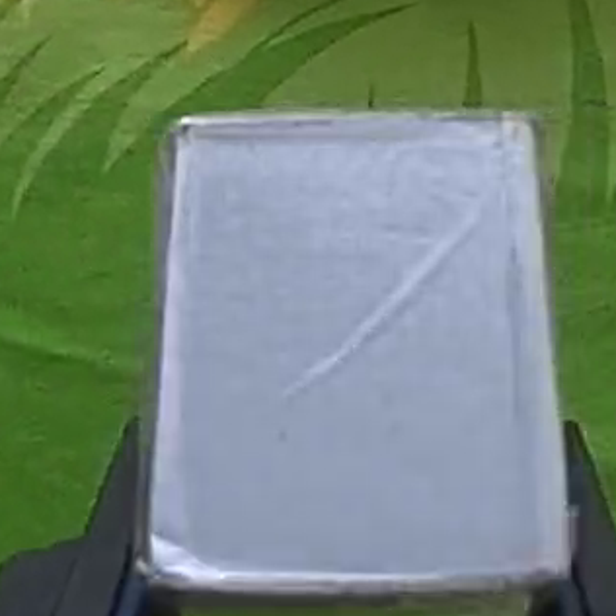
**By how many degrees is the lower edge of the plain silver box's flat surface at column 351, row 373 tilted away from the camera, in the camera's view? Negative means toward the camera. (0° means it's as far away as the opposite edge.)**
-20

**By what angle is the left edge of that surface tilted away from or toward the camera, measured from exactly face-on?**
Away by 3 degrees.

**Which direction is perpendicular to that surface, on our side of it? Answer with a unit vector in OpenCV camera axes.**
[-0.08, -0.39, -0.92]

